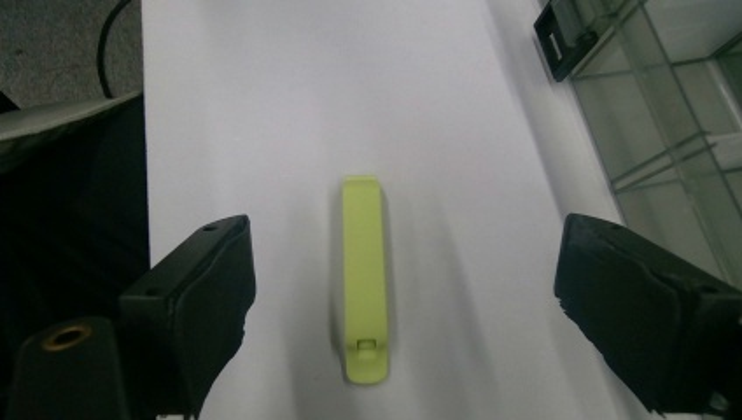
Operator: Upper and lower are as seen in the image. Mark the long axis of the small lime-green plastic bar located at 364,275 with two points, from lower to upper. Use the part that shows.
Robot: 367,384 and 361,175
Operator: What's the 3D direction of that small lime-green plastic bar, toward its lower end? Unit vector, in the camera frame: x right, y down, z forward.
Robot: [0.03, 0.95, -0.32]
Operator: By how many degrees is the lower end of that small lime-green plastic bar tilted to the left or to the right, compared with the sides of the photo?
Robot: 2 degrees to the right.
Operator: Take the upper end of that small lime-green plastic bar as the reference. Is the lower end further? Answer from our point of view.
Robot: No.
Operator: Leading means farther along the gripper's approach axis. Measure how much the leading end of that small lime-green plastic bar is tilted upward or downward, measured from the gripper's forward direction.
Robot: 54 degrees upward.
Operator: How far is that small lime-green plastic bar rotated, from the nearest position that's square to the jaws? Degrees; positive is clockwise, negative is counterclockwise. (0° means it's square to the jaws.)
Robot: -3
